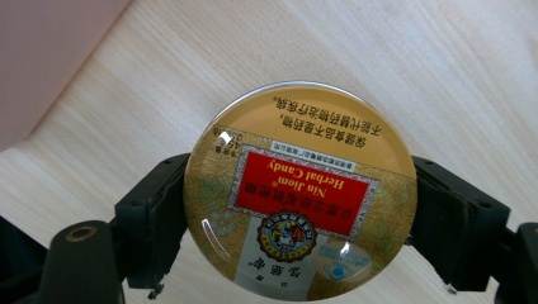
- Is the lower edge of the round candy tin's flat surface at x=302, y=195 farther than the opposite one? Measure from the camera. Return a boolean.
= true
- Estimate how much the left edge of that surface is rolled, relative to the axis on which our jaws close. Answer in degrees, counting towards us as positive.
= -3
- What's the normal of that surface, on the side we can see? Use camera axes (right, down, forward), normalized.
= [-0.04, 0.21, -0.98]
